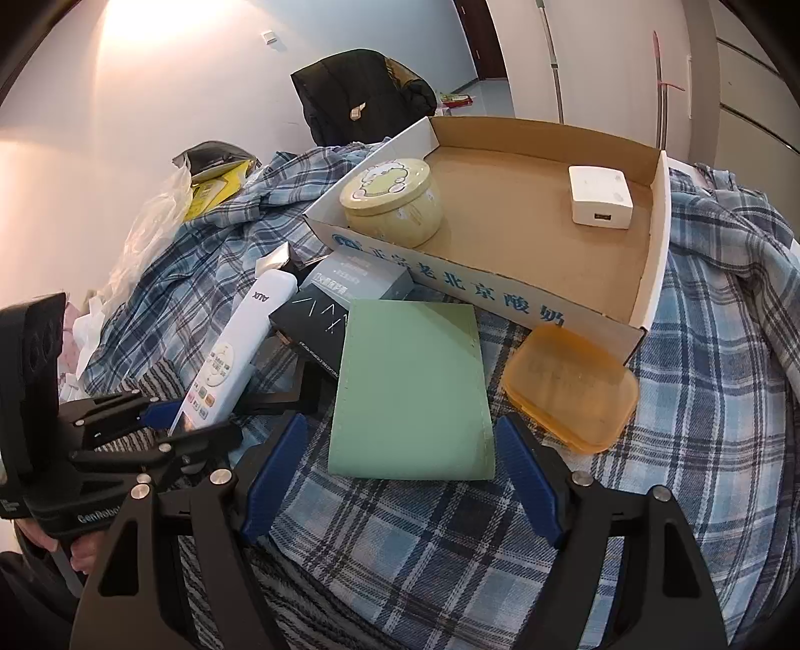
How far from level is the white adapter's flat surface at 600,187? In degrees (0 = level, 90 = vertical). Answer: 5°
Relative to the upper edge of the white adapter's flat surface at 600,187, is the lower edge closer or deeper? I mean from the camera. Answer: Closer
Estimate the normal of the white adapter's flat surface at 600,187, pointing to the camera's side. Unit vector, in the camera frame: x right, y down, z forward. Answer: (-0.38, -0.49, -0.78)
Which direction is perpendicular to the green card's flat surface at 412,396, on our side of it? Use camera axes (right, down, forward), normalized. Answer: (0.06, -0.63, -0.78)
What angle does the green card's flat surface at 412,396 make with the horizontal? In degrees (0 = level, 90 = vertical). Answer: 22°
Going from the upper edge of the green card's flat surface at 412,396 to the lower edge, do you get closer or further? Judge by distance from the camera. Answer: Closer
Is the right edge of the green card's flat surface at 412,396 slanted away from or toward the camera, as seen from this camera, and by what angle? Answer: 6° away from the camera
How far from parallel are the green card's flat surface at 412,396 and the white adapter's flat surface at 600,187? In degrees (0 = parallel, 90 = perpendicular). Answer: 27°
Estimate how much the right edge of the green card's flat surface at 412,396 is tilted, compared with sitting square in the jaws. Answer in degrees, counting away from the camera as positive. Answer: 3
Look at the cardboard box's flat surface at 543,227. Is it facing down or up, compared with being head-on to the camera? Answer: Up
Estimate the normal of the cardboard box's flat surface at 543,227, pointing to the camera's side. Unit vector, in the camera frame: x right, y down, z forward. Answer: (-0.34, -0.52, -0.79)
